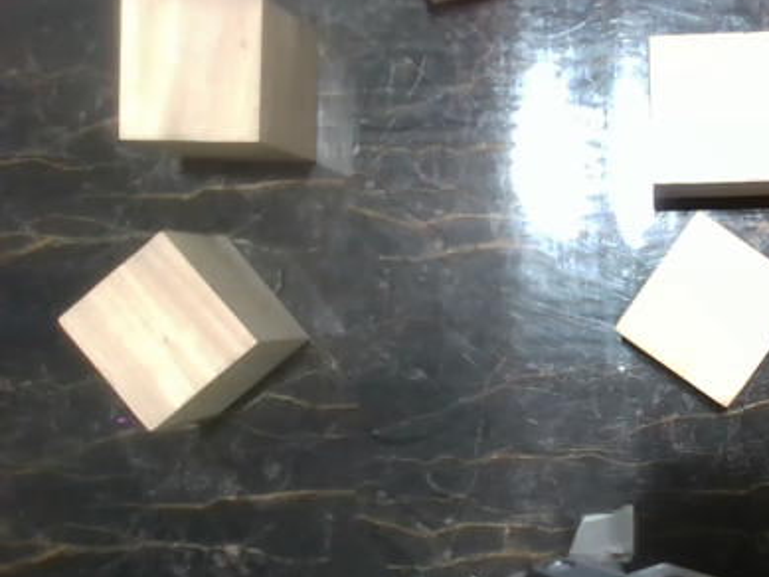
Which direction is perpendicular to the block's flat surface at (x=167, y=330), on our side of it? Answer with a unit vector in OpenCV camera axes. (-0.22, -0.02, -0.98)
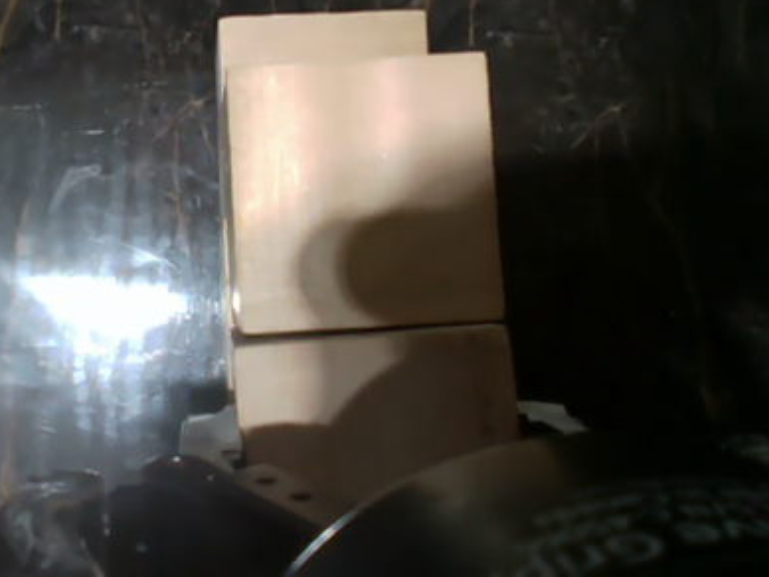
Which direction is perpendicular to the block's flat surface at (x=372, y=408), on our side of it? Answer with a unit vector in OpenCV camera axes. (0.15, -0.07, -0.99)
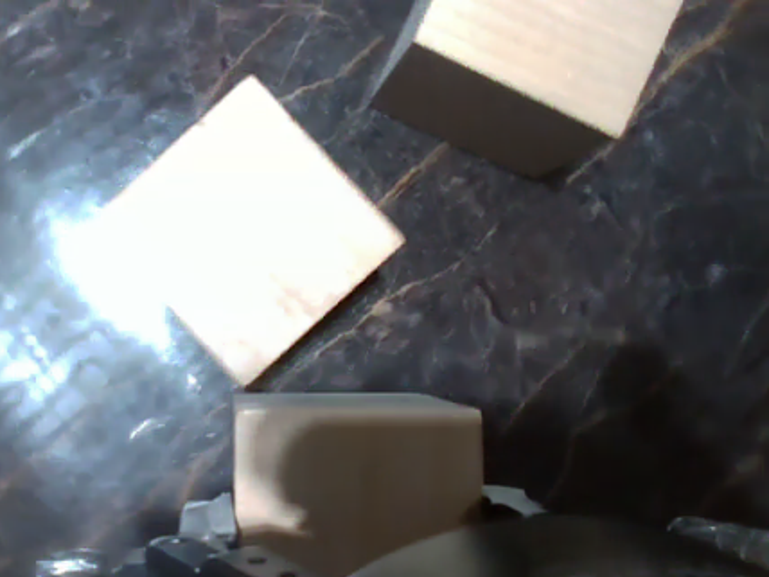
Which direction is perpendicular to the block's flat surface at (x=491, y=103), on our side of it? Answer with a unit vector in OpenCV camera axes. (-0.39, 0.90, -0.16)
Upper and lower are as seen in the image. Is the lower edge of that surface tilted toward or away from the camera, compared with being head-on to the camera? Away.
